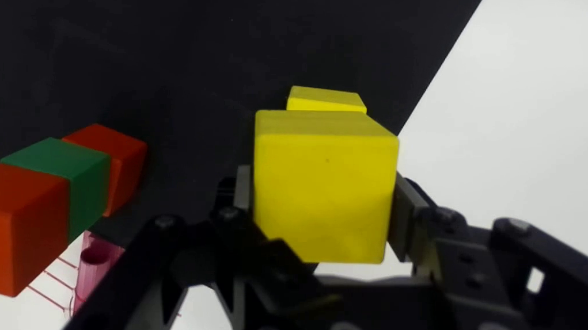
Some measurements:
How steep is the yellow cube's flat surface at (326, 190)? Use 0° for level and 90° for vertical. 9°
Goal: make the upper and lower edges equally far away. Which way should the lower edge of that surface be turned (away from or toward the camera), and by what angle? Turn it 24° toward the camera
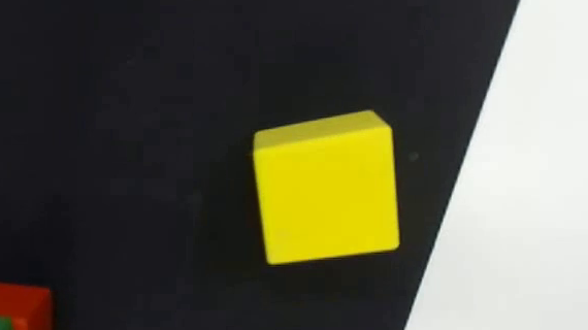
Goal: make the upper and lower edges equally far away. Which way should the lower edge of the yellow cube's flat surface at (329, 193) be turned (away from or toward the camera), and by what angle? Turn it 13° toward the camera
